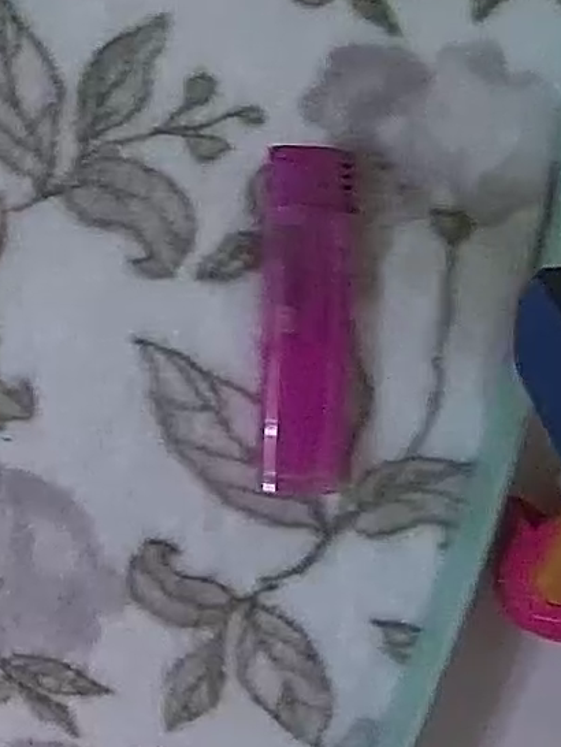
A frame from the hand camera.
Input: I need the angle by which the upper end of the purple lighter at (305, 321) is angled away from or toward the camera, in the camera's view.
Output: 1 degree toward
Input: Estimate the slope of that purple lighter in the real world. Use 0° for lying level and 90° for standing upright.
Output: 0 degrees
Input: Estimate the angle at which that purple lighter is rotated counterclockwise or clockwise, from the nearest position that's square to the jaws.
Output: 1 degree clockwise
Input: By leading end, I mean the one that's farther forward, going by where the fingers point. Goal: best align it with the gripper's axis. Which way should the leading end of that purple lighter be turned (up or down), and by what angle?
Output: turn it 57 degrees down
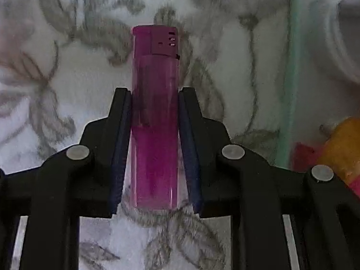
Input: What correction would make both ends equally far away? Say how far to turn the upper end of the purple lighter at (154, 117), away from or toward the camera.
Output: turn it 9 degrees away from the camera
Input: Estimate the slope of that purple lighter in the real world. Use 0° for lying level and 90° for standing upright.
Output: 10 degrees
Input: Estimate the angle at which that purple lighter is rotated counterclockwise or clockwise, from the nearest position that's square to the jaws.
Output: 0 degrees
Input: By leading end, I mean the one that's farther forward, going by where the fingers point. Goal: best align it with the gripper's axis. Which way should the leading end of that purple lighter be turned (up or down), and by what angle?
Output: turn it 64 degrees down
